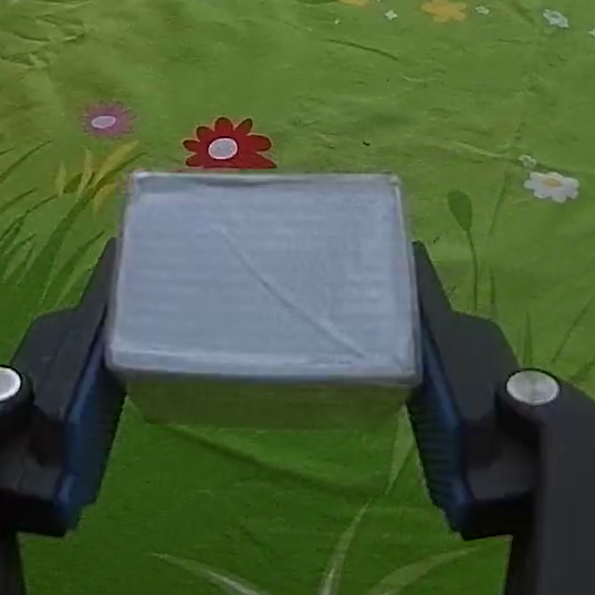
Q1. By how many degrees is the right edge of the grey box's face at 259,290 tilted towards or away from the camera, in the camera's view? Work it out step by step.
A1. Normal (right, down, forward): [-0.02, -0.28, -0.96]
Result: Towards by 4 degrees

